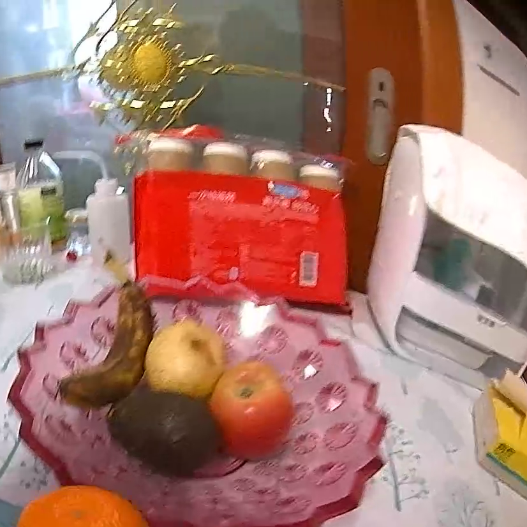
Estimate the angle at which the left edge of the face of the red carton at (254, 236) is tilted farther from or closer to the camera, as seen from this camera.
Closer by 16 degrees
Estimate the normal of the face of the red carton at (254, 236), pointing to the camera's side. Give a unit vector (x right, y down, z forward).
x=0.30, y=0.04, z=-0.95
